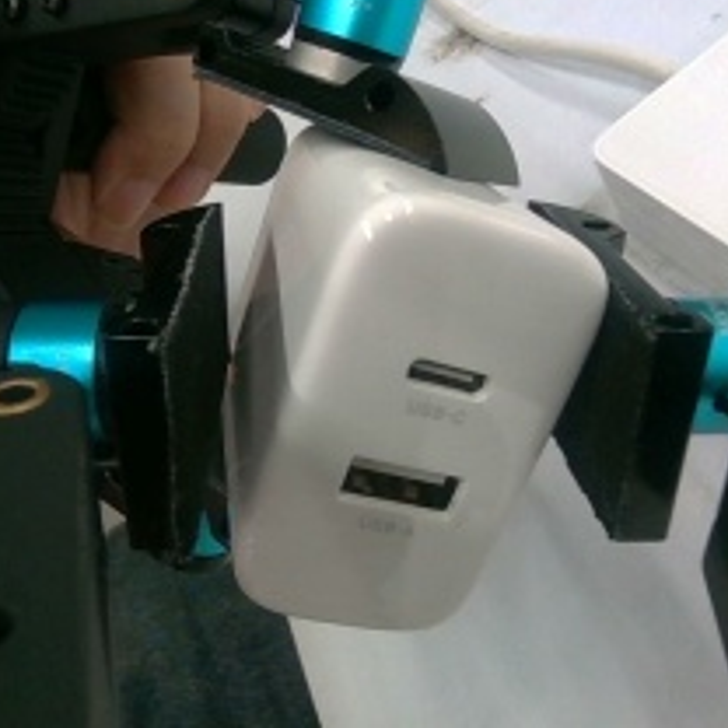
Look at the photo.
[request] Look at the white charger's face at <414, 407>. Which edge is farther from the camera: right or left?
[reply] right
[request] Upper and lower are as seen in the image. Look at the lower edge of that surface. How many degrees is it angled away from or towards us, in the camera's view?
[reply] 26° away
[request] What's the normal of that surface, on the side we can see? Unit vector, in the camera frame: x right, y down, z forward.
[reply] x=0.14, y=0.38, z=-0.92
